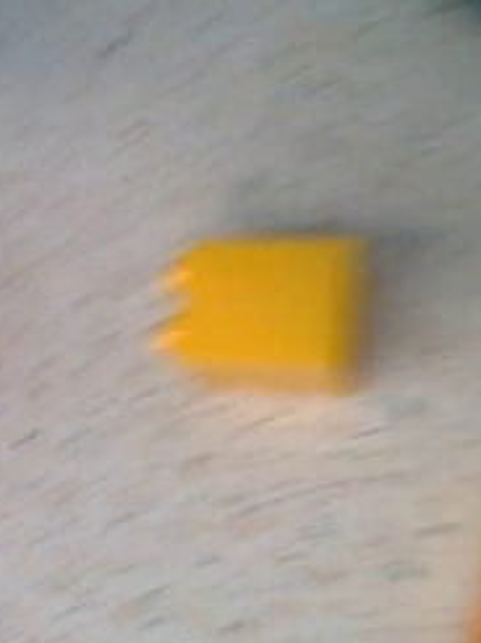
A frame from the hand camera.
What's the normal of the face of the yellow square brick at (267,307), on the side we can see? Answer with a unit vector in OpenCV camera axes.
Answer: (-0.16, -0.28, -0.95)
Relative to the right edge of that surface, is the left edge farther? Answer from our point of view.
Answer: yes
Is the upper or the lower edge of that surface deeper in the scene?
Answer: upper
